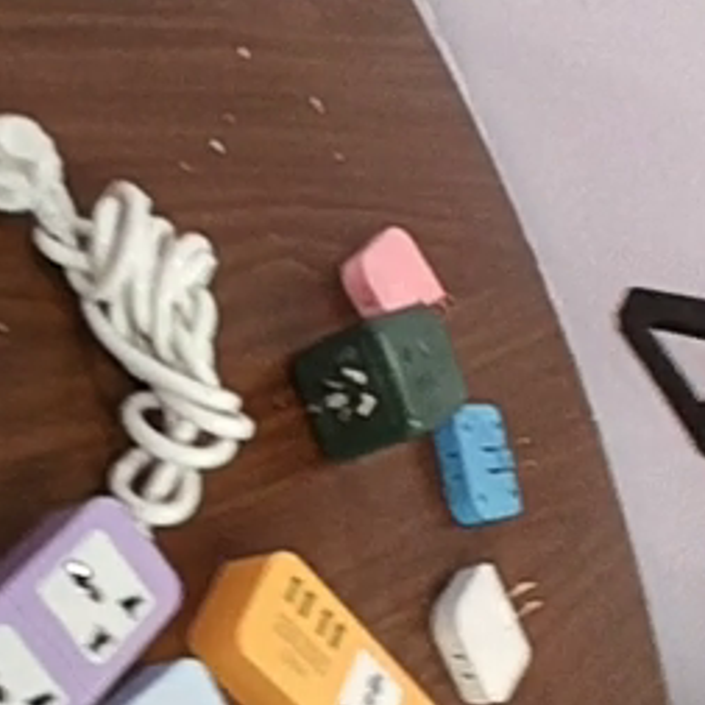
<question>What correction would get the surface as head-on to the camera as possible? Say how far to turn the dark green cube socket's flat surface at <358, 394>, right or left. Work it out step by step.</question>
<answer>Normal (right, down, forward): [-0.49, 0.21, -0.85]
Result: Turn it right by 30°.</answer>
